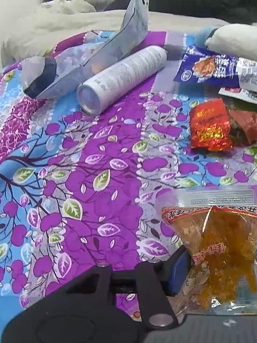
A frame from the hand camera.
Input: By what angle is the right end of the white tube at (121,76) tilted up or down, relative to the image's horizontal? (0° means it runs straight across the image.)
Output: 34 degrees up
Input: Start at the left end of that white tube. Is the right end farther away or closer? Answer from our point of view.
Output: farther away
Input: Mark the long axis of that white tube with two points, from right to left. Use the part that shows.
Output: (165,50) and (81,107)
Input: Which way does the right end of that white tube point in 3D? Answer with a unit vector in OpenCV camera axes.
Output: x=0.55, y=-0.68, z=0.48
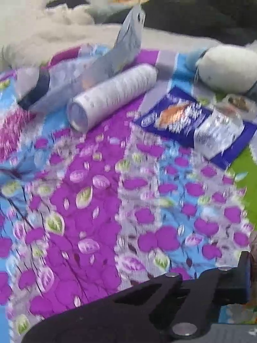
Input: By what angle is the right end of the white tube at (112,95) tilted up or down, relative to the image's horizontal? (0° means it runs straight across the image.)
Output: 32 degrees up
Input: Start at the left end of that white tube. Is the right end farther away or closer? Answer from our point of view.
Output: farther away
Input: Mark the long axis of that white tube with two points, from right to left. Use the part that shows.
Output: (157,70) and (70,124)
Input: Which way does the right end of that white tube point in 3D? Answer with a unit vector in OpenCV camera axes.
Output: x=0.57, y=-0.60, z=0.56
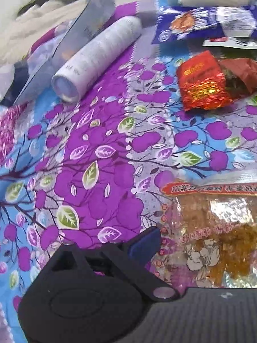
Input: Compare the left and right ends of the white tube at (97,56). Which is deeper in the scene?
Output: the right end
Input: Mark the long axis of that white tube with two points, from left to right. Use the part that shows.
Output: (60,98) and (139,20)
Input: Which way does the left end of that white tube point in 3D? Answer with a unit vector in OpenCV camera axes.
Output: x=-0.38, y=0.86, z=-0.36
